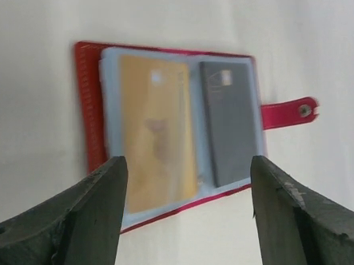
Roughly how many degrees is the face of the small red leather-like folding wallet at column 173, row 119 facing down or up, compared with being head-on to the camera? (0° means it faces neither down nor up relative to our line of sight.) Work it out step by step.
Normal (right, down, forward): (0.67, -0.04, -0.74)
Result: 5° up
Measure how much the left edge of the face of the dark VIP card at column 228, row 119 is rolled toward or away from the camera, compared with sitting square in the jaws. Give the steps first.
Normal (right, down, forward): (0.66, -0.05, -0.75)
Line between the fingertips: (1.00, -0.01, -0.05)
Result: 44° toward the camera
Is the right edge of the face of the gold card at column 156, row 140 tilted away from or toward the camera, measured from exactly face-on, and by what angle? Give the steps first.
Normal (right, down, forward): (0.71, -0.04, -0.70)
Result: 42° away from the camera
